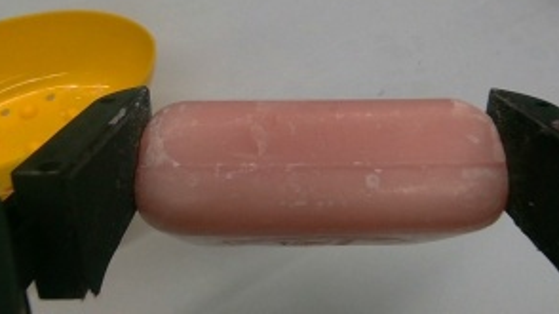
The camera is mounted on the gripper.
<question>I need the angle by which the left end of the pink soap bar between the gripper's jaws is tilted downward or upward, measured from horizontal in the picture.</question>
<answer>0°</answer>
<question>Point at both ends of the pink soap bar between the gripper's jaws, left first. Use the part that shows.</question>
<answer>(137, 171) and (506, 174)</answer>
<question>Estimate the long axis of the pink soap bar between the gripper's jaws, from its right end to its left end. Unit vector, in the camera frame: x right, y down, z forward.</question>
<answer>x=-1.00, y=-0.01, z=-0.02</answer>
